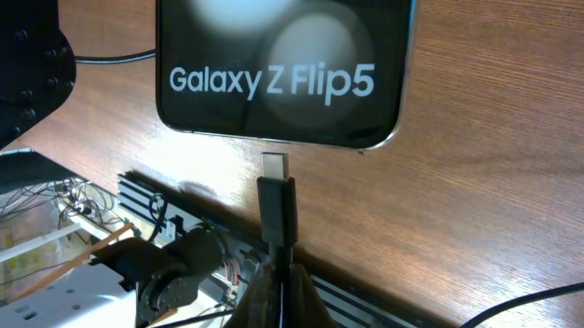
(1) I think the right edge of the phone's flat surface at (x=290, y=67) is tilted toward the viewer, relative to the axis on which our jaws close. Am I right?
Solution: yes
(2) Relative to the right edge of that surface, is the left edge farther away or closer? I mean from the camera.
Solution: farther away
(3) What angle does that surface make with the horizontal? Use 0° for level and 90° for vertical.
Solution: 7°
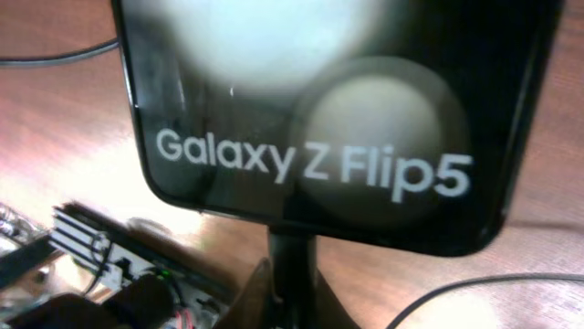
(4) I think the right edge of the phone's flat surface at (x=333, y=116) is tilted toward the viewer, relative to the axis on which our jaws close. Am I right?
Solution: yes
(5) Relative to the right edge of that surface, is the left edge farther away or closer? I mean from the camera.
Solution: farther away
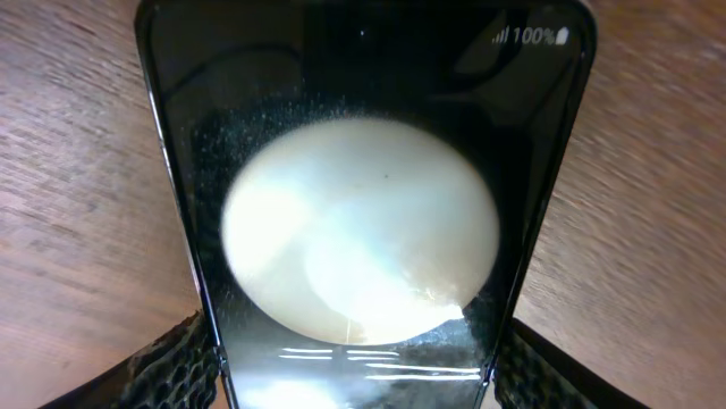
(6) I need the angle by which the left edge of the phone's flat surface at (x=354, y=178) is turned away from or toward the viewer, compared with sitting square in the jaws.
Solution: 0°
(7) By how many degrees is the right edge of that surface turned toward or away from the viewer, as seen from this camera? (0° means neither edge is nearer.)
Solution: 2° toward
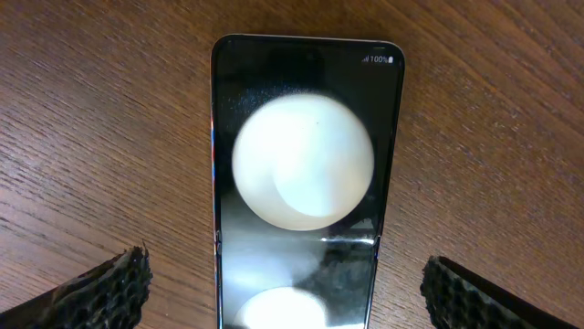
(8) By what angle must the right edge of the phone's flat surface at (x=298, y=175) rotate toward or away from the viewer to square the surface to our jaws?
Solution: turn it 2° toward the viewer
